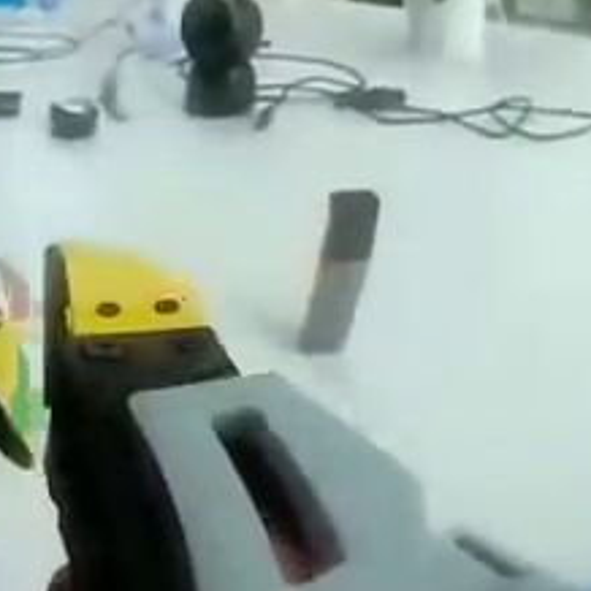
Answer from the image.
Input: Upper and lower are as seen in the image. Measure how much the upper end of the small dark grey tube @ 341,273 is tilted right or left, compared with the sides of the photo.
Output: 14 degrees right.
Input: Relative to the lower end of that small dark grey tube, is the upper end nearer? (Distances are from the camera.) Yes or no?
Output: Yes.
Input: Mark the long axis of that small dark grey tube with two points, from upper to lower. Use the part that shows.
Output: 358,190 and 317,355
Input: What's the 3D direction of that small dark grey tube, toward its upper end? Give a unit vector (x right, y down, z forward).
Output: [0.15, -0.85, -0.50]
